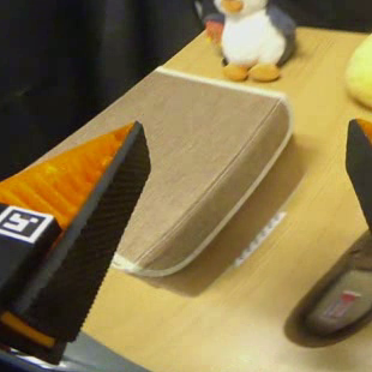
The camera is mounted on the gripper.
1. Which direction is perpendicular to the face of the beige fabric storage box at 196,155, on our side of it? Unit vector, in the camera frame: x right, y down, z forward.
[-0.34, -0.49, -0.80]
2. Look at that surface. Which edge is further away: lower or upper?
the upper edge
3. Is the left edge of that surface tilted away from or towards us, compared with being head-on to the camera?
away from us
